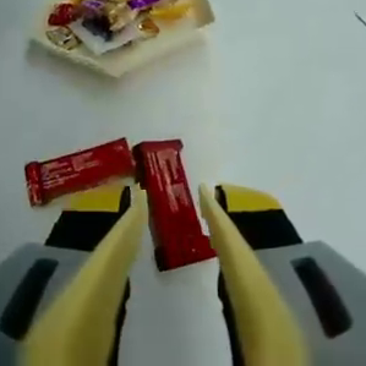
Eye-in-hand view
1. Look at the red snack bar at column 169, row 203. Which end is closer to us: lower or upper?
the lower end
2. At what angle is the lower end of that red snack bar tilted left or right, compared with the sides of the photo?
14° right
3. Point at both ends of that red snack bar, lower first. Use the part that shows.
column 186, row 265 and column 154, row 139
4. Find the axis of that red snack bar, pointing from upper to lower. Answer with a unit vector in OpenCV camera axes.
(0.25, 0.93, -0.28)
